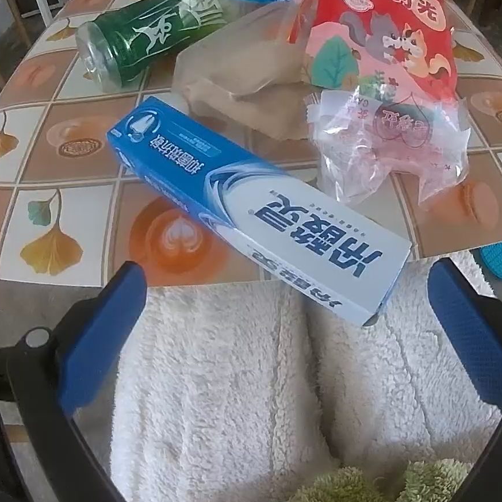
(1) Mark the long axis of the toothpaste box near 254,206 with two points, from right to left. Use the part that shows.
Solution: 394,292 and 119,114
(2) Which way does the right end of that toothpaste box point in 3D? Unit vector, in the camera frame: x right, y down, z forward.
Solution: (0.78, 0.54, -0.31)
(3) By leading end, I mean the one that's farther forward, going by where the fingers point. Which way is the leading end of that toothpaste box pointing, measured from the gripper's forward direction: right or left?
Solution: Left
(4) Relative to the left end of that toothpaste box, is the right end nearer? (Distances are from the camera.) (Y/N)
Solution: Y
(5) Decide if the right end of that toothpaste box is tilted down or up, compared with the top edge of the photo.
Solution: Down
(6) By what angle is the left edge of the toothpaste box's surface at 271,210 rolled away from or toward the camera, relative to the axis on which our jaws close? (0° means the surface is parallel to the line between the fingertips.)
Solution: 0 degrees
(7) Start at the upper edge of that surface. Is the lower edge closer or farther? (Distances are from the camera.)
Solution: Closer
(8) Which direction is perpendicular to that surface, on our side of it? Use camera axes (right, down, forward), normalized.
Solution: (-0.08, -0.41, -0.91)
